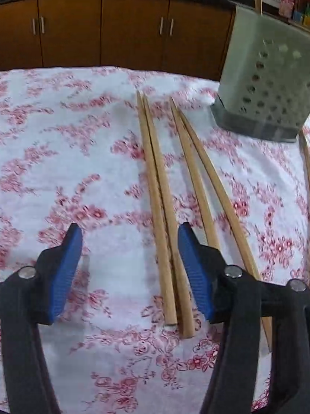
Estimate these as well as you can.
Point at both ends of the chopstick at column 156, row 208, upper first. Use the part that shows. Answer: column 138, row 91 and column 170, row 325
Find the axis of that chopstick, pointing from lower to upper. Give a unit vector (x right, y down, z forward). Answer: (-0.11, -0.83, 0.55)
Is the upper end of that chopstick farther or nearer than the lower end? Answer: farther
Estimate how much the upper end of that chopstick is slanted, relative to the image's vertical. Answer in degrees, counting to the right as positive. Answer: -8
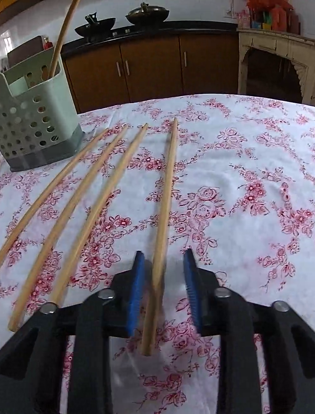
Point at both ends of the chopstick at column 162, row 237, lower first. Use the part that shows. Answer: column 147, row 355 and column 176, row 118
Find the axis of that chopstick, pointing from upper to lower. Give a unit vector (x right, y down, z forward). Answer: (-0.12, 0.77, -0.63)
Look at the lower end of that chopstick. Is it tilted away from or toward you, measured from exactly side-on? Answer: toward
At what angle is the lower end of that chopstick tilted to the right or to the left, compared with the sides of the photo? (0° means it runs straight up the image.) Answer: 7 degrees left
